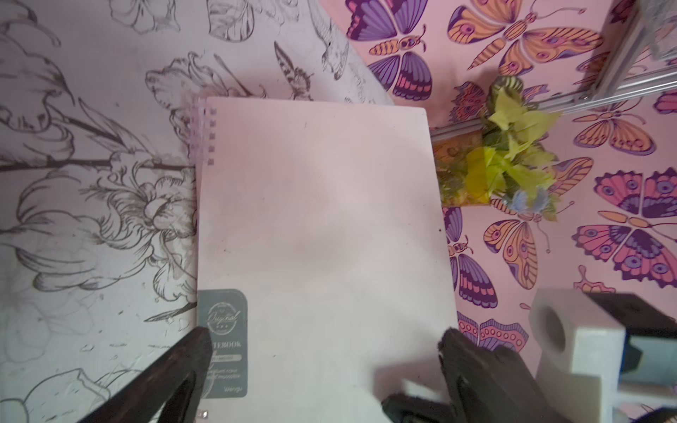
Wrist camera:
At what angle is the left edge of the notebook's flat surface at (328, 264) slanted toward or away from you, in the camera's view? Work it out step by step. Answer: Normal (right, down, forward): (0.17, -0.15, -0.97)
Result: 7° toward.
